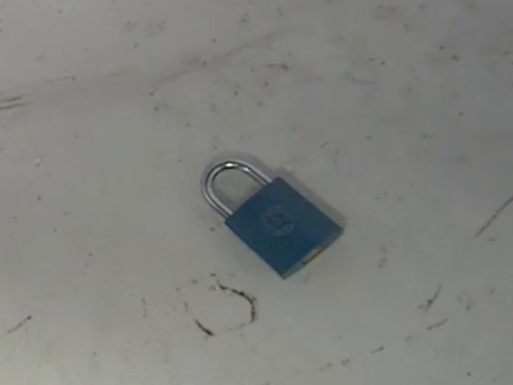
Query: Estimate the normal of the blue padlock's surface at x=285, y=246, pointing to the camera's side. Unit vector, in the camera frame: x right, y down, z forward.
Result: x=-0.08, y=-0.22, z=-0.97
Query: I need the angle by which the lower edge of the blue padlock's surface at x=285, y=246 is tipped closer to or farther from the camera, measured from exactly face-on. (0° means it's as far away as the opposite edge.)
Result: Closer by 10°.
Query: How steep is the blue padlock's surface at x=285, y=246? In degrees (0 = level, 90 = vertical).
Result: 3°.
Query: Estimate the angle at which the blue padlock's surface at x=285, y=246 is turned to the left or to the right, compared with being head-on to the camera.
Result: Left by 3°.
